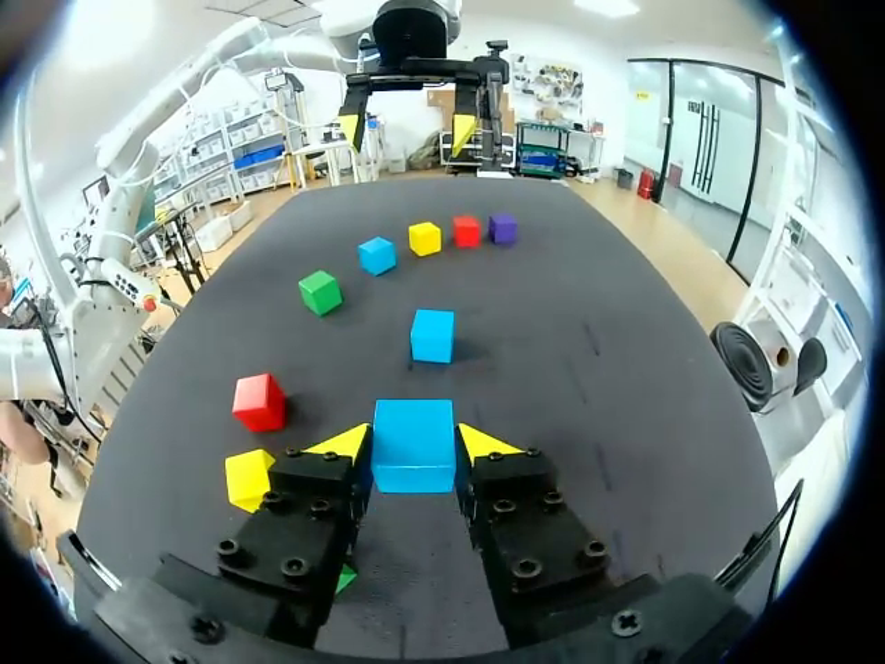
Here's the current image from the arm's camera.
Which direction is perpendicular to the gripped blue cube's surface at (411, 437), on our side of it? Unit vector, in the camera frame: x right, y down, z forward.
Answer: x=0.02, y=-0.77, z=-0.64
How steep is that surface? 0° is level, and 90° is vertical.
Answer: 5°.
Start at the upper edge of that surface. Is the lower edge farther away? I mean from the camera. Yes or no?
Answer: No.
